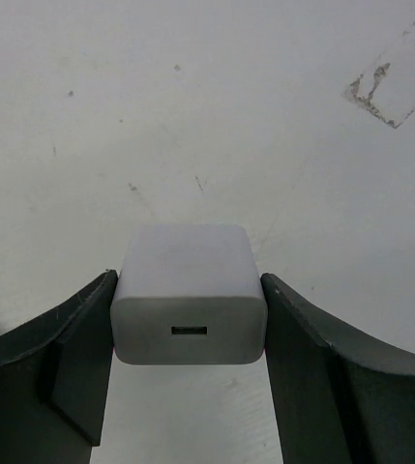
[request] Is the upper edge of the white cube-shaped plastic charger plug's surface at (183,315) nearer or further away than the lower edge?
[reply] nearer
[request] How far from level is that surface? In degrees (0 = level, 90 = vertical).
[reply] 29°
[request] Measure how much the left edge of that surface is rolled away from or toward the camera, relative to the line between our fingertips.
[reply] toward by 1°
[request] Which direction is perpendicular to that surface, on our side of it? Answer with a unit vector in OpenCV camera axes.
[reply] [0.05, 0.30, -0.95]
